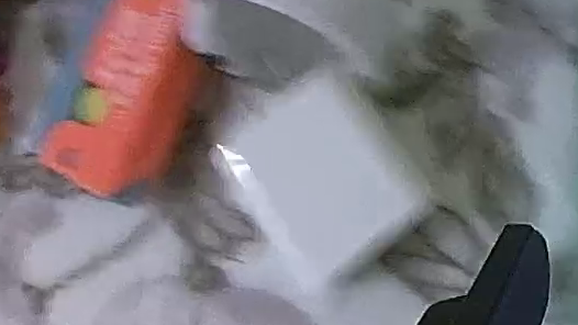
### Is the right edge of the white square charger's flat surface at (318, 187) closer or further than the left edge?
Closer

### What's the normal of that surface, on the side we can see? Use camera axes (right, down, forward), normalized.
[-0.20, -0.08, -0.98]

